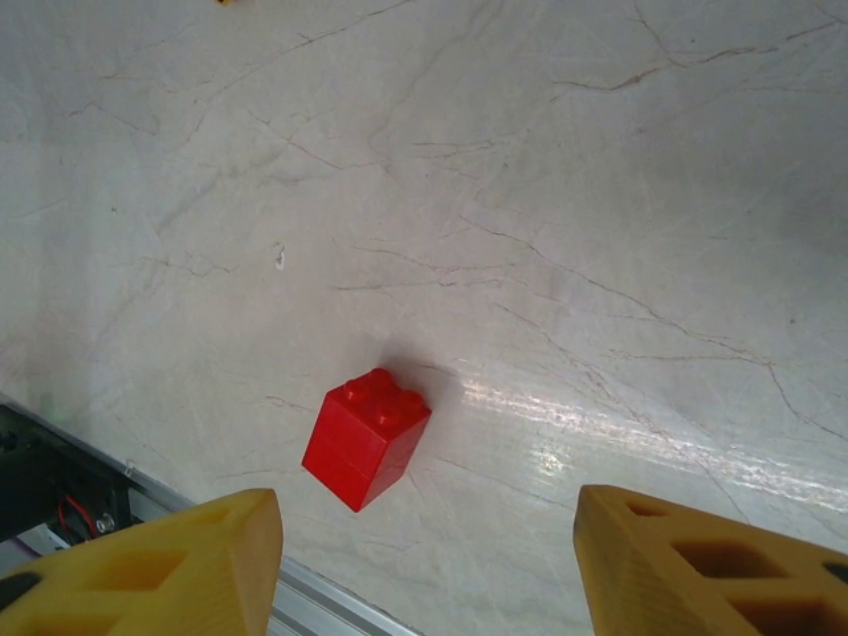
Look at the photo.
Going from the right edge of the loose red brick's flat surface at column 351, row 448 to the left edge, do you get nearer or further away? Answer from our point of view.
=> Further away.
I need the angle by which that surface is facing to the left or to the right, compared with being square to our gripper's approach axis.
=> Left by 32°.
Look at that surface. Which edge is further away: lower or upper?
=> Lower.
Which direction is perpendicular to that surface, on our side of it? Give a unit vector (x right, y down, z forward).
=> (-0.52, 0.21, -0.83)
